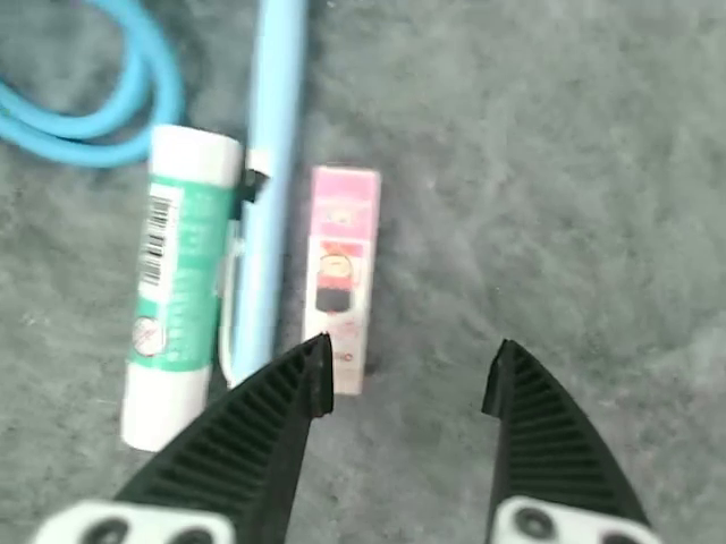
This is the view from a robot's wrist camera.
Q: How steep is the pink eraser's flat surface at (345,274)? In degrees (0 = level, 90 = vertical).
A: 2°.
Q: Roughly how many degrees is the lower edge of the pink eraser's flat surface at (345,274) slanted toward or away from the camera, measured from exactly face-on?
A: Away by 9°.
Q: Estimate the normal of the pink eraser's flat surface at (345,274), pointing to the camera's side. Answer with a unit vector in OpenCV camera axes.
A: [0.02, 0.16, -0.99]
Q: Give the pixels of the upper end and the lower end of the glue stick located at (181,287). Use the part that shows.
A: (199,130) and (161,450)
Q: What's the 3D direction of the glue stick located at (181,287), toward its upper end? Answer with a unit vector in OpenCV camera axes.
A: [0.14, -0.99, -0.07]
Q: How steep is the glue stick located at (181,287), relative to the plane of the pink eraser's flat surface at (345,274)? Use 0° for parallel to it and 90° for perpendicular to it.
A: 5°.
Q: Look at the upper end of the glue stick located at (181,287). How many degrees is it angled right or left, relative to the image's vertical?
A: Right by 7°.
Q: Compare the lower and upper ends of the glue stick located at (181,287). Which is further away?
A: Lower.
